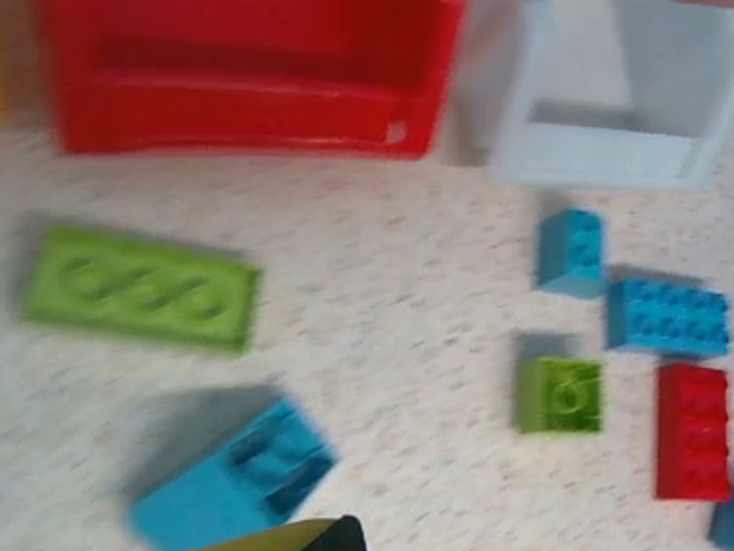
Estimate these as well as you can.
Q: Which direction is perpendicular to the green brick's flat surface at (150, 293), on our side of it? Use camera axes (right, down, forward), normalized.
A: [0.30, -0.17, -0.94]
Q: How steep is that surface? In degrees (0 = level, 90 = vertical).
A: 3°
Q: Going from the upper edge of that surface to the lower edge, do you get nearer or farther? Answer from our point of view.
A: Nearer
